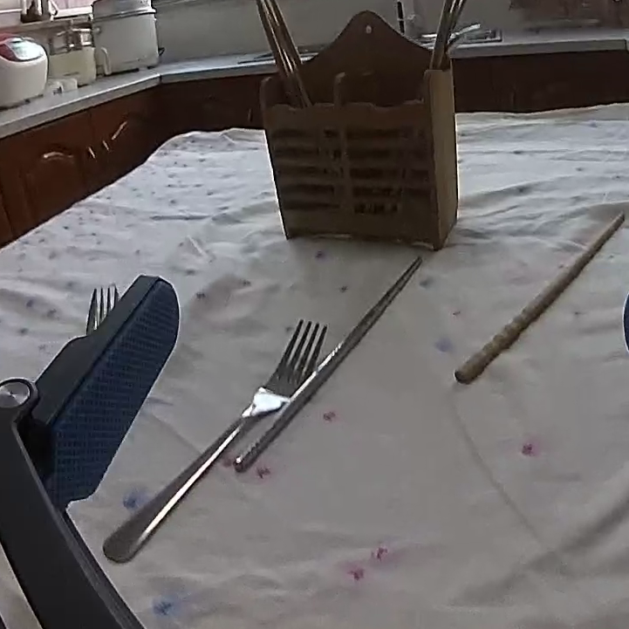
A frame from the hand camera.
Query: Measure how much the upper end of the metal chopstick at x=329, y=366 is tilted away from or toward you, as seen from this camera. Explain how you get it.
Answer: Ends: upper x=420, y=257; lower x=235, y=469
Axis, lower to upper (right, down, forward): x=0.53, y=-0.53, z=0.67
Result: Away by 42 deg.
